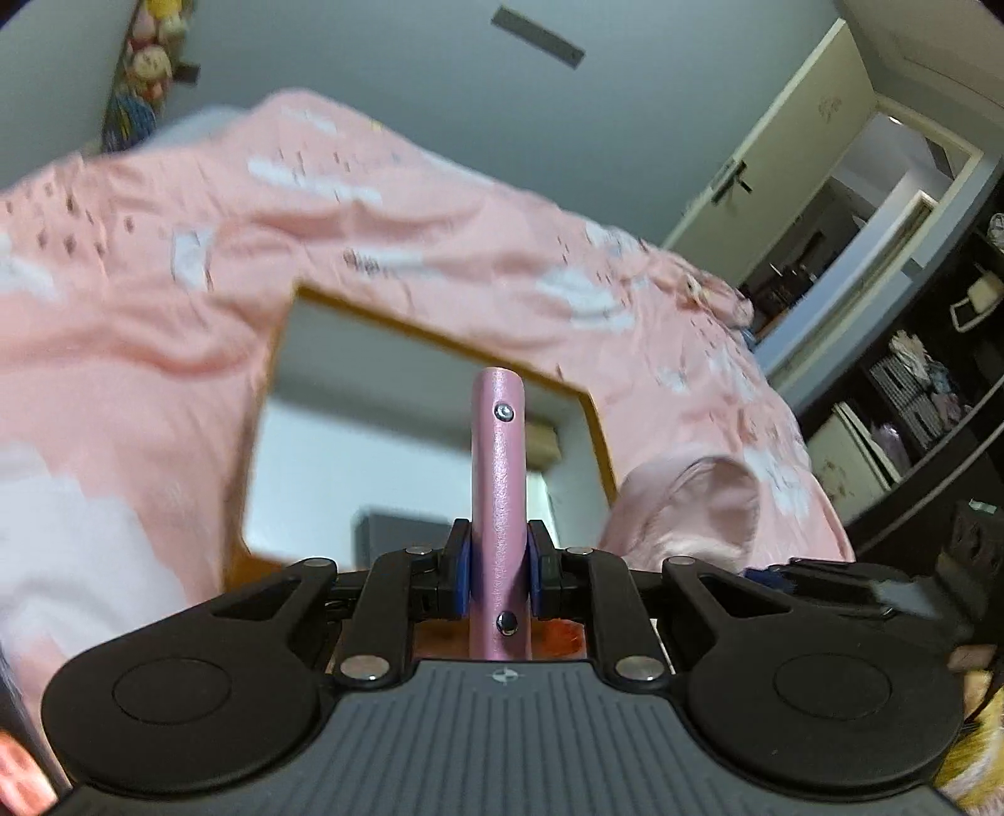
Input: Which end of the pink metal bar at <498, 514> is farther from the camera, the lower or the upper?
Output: Upper.
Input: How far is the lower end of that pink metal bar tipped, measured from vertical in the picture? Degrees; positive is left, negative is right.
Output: 0
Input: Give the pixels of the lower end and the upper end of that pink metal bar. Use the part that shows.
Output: <498, 660> and <500, 367>
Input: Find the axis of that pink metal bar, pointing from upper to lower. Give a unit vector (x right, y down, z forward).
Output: x=-0.01, y=0.89, z=-0.46
